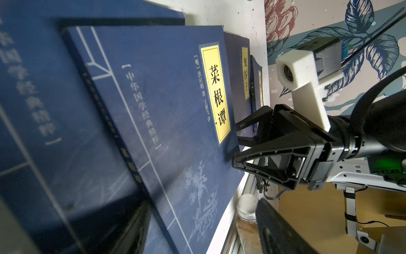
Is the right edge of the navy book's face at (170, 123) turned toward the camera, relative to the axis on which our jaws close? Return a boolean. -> False
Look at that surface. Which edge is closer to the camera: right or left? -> Left.
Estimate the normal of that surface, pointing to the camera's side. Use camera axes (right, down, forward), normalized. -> (0.81, 0.05, -0.59)
